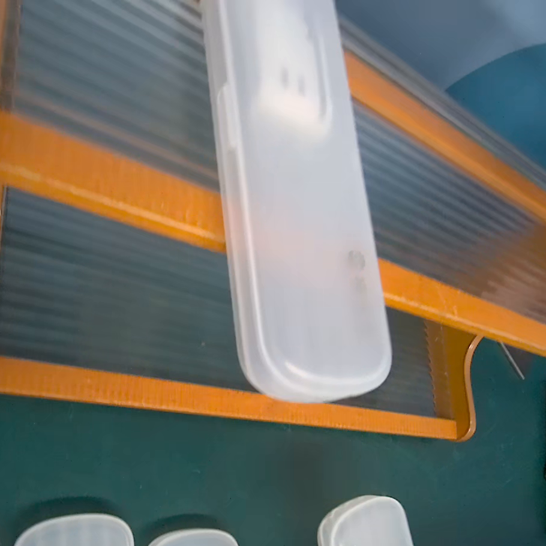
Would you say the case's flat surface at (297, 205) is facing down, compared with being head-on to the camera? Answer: no
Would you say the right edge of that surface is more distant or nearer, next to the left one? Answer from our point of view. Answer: more distant
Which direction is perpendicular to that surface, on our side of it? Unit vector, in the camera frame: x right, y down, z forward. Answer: x=0.56, y=-0.37, z=-0.74
